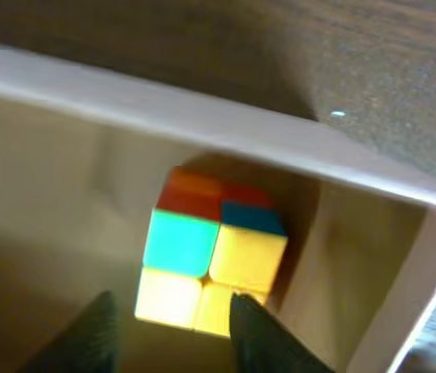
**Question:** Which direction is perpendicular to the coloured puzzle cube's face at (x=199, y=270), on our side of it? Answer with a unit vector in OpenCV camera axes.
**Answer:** (0.04, 0.31, -0.95)

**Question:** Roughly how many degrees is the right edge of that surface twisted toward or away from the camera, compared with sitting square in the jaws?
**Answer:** Toward the camera by 4 deg

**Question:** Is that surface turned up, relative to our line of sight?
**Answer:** No

